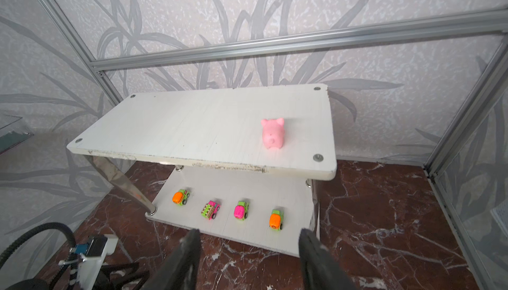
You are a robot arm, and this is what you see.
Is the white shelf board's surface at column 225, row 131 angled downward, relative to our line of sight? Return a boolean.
false

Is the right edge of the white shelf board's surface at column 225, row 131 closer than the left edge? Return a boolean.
true

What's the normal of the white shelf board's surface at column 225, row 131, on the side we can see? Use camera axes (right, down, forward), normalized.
(-0.17, -0.71, -0.68)

